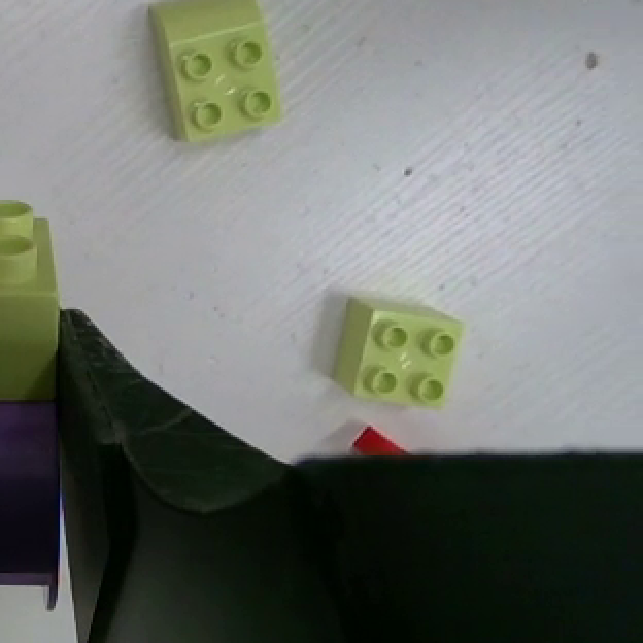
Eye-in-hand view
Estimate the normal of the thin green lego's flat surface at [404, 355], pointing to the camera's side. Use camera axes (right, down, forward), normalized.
x=0.32, y=0.23, z=-0.92

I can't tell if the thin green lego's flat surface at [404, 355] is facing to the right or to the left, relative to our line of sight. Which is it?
To the right

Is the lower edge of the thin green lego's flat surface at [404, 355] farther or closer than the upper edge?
Farther

